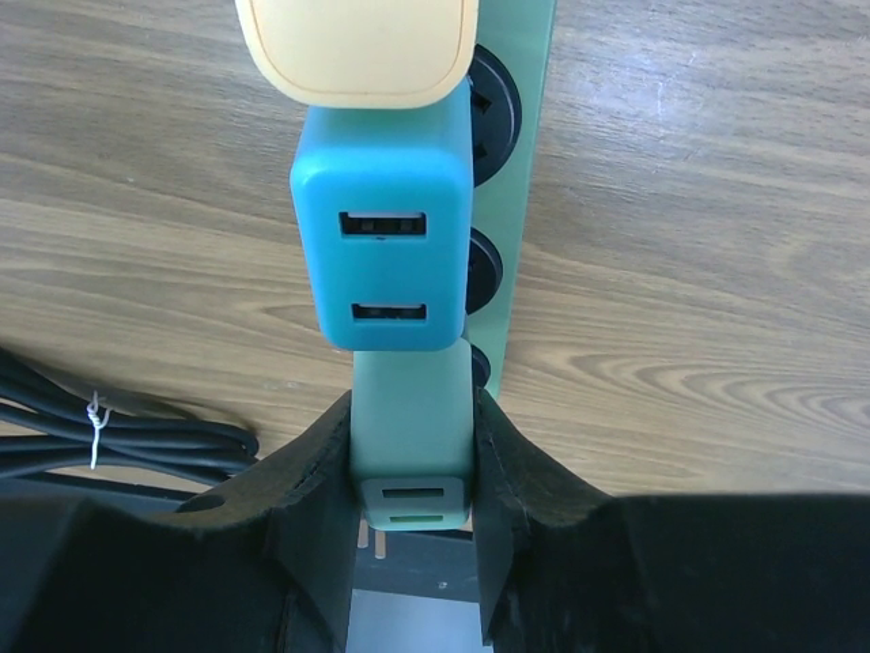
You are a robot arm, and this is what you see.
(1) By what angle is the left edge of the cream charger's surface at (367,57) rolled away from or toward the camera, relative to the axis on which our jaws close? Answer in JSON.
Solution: {"direction": "toward", "degrees": 1}
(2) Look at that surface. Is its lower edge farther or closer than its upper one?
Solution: farther
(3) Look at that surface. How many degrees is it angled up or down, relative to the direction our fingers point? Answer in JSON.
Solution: {"direction": "up", "degrees": 3}
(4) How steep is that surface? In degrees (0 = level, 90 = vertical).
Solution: 4 degrees
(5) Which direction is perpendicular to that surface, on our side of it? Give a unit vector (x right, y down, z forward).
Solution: [0.02, 0.72, -0.69]
